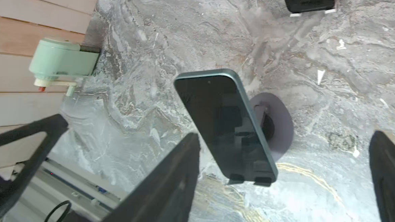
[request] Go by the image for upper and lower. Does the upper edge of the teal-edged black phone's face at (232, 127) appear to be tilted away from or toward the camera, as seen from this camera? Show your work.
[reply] Normal (right, down, forward): (-0.46, 0.70, -0.54)
Result: Toward
